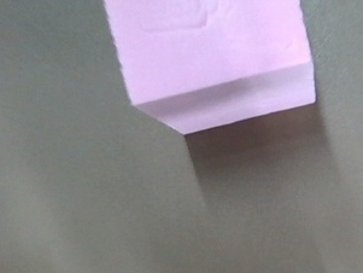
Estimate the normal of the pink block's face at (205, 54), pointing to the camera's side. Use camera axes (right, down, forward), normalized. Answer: x=-0.28, y=-0.13, z=-0.95
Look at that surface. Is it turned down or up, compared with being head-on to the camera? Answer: Up.
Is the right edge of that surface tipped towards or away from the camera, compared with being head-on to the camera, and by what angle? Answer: Towards by 13 degrees.
